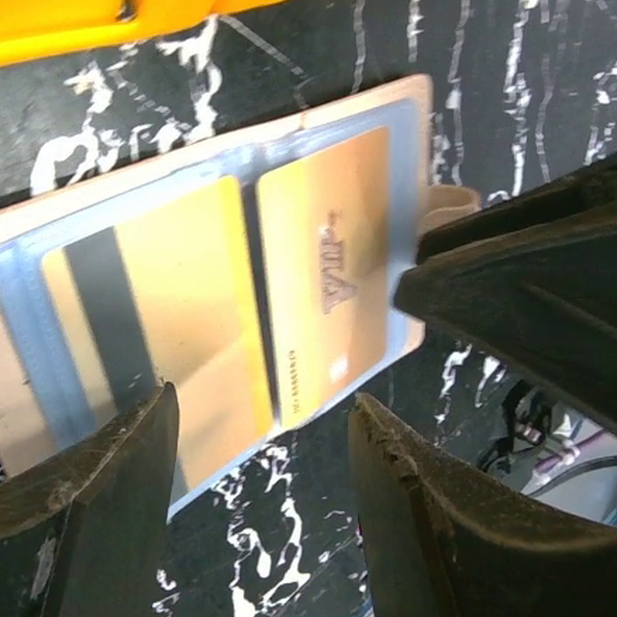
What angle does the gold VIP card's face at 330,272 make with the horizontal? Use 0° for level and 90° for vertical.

2°

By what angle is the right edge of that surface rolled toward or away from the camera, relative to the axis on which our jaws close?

away from the camera by 40°

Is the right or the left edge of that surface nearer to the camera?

the left edge

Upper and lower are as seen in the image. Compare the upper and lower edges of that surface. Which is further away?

the lower edge

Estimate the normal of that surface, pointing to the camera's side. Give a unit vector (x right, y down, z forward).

x=0.69, y=0.31, z=-0.65

